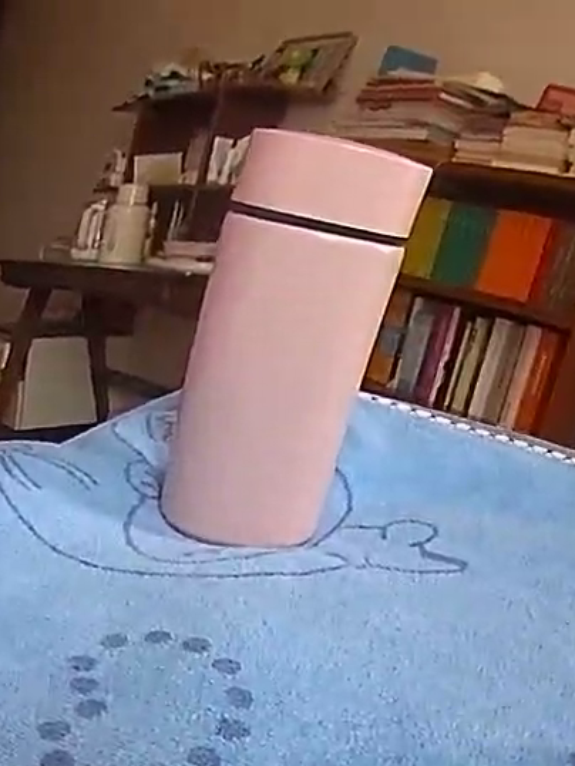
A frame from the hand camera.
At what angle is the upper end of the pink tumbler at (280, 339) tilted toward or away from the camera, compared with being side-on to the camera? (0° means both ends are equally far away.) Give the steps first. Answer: Ends: upper (344, 141); lower (228, 544)
Axis, lower to upper (right, down, forward): [0.23, -0.94, -0.25]
Result: 13 degrees toward.
